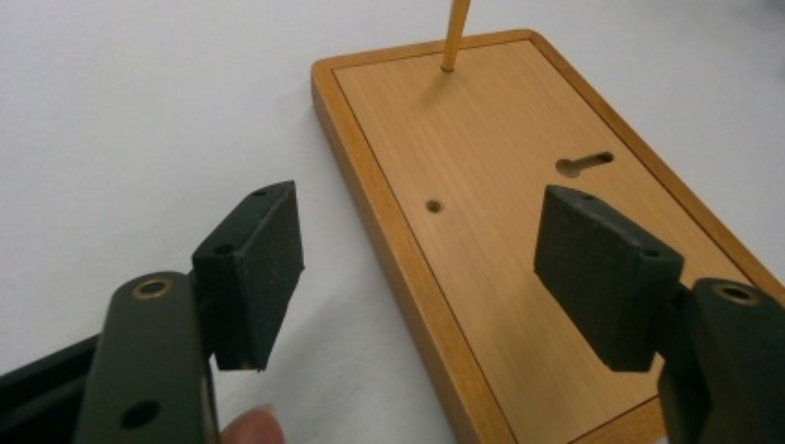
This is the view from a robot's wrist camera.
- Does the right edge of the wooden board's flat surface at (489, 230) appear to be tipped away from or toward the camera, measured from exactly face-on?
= away
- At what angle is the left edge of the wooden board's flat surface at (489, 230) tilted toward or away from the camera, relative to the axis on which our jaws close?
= toward by 7 degrees
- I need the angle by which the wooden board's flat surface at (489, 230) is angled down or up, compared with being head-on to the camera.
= up by 33 degrees
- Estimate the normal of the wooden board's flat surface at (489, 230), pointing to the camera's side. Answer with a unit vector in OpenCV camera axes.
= (0.12, -0.54, -0.84)
